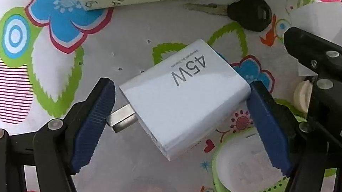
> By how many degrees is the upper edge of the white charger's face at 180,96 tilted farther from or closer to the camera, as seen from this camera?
farther by 8 degrees
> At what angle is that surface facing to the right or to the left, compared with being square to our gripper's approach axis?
right by 5 degrees
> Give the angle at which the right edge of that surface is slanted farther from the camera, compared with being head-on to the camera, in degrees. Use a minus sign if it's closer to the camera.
5
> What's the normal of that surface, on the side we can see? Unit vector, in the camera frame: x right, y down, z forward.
[0.04, -0.14, -0.99]
